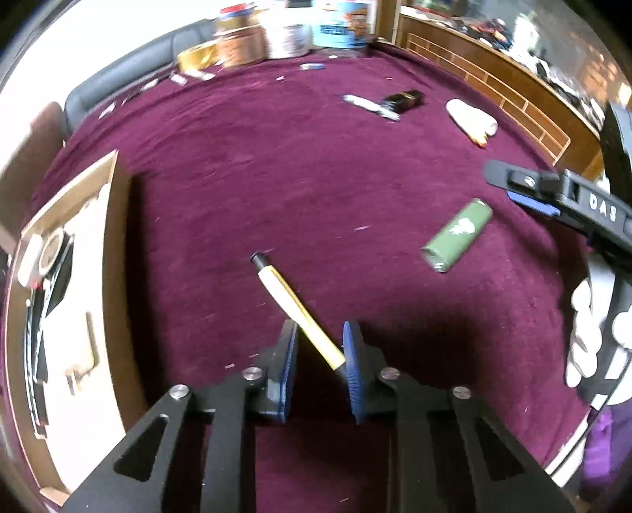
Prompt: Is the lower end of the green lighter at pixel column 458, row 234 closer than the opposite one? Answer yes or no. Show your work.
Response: Ends: lower column 429, row 266; upper column 486, row 202
Axis, upper to lower (right, down, forward): (-0.78, 0.59, -0.22)
Result: yes

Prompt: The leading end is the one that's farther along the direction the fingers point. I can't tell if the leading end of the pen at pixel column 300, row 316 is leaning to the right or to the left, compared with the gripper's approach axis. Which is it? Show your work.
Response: Ends: upper column 252, row 254; lower column 350, row 375
Axis, lower to upper (right, down, forward): (-0.63, -0.70, 0.35)
Fingers: (-0.01, -0.22, 0.97)
Result: left

